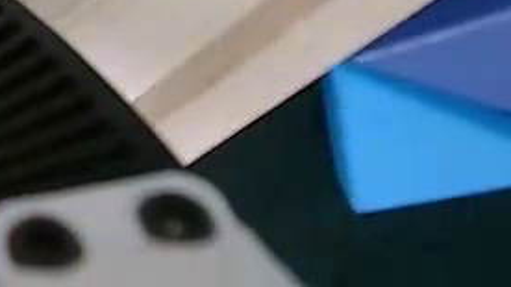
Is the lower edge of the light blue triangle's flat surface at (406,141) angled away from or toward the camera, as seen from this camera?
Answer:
Away from the camera
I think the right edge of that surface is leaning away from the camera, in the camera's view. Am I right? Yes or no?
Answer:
Yes
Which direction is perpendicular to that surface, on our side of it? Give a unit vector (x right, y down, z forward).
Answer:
[0.26, 0.68, -0.68]
